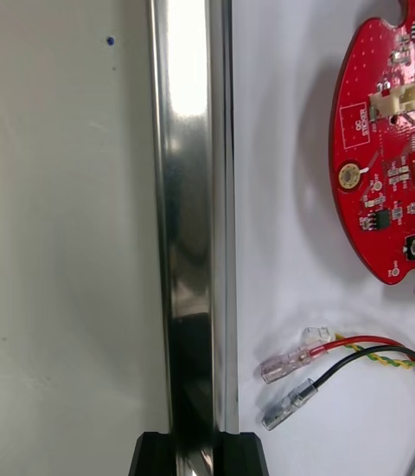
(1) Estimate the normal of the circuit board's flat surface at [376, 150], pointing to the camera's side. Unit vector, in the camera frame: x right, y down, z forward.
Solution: x=0.20, y=0.13, z=-0.97
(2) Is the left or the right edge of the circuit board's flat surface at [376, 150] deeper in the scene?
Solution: the right edge
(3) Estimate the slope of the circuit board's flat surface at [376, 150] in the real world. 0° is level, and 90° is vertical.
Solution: 7°
